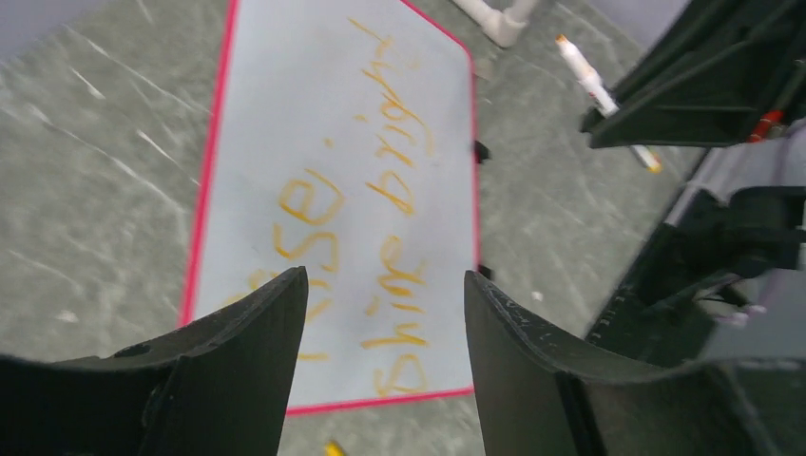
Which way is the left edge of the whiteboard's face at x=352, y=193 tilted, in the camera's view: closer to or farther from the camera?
closer
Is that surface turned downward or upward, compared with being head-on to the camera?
up
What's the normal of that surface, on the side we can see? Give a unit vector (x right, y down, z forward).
(0.68, -0.11, -0.72)
